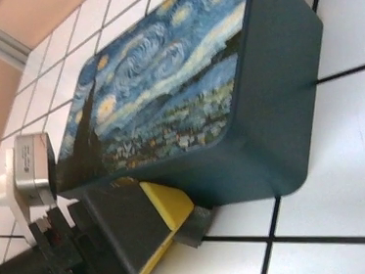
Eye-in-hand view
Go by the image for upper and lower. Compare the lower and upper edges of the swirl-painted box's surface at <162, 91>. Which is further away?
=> the upper edge
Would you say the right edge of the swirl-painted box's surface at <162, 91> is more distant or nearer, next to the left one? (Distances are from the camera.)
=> nearer
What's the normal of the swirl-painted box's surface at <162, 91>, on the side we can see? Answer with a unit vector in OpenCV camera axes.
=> x=-0.66, y=-0.43, z=-0.62
